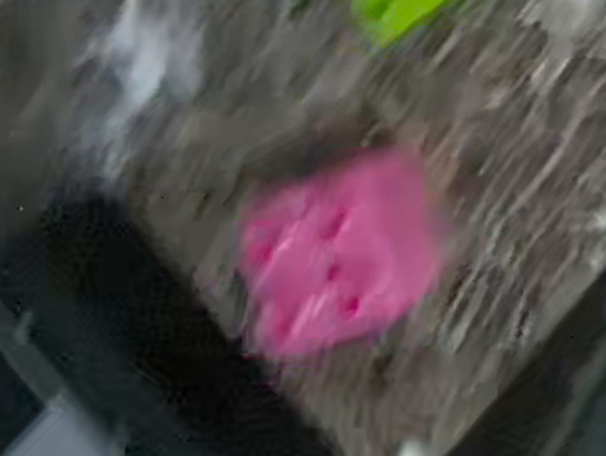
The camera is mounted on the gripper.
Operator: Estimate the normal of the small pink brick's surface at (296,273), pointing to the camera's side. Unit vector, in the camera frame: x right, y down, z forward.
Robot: [-0.47, 0.28, -0.84]
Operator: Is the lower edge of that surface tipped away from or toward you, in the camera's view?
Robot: Away from me
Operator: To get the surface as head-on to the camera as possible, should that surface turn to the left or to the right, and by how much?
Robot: Turn it 29° to the right
